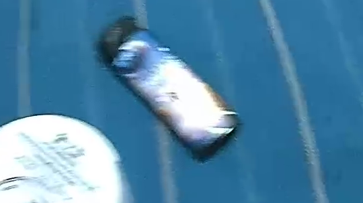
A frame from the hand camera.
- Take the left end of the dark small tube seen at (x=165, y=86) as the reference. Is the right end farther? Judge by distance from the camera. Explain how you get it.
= Ends: right (x=223, y=146); left (x=106, y=29)
Axis, left to right (right, down, forward): [0.66, 0.68, -0.32]
Result: no
